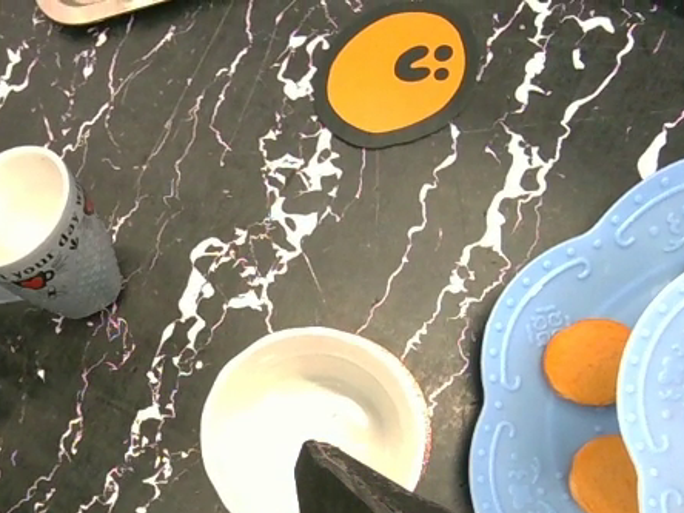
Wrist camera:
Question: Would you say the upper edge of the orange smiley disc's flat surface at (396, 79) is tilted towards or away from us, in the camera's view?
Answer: away

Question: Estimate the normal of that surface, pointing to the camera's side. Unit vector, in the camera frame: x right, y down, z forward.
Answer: x=-0.01, y=-0.30, z=-0.95

